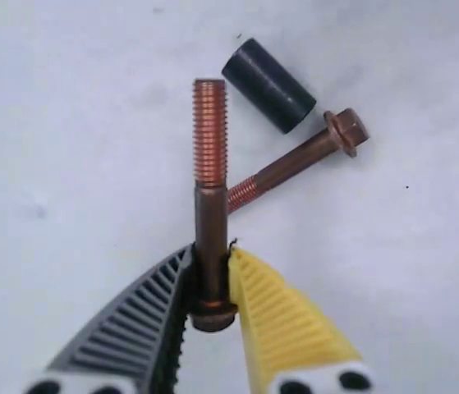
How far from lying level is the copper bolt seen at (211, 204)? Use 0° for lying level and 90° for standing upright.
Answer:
5°
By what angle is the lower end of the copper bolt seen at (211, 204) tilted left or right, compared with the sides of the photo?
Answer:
1° right
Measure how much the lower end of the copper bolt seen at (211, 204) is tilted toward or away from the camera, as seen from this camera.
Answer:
18° away
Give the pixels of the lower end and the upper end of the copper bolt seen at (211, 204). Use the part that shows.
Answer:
(212, 331) and (209, 79)
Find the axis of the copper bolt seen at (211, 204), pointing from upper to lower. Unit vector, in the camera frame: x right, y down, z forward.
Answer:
x=0.00, y=0.97, z=0.26
